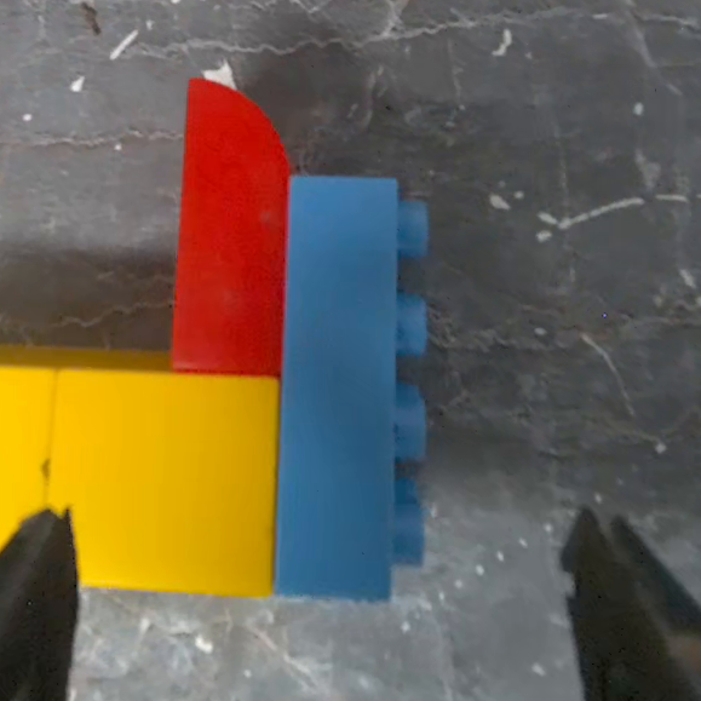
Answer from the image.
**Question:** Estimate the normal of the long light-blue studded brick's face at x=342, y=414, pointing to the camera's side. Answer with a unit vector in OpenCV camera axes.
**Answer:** [-0.06, 0.09, -0.99]

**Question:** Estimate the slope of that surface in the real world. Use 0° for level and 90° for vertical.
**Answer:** 2 deg.

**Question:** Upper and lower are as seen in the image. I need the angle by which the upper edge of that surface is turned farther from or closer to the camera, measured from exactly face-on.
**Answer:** 9 deg closer to the camera.

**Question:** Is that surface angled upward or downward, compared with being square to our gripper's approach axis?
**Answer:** Upward.

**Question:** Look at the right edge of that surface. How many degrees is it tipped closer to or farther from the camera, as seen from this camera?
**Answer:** 4 deg closer to the camera.

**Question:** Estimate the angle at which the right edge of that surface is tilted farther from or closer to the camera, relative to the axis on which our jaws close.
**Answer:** 4 deg closer to the camera.

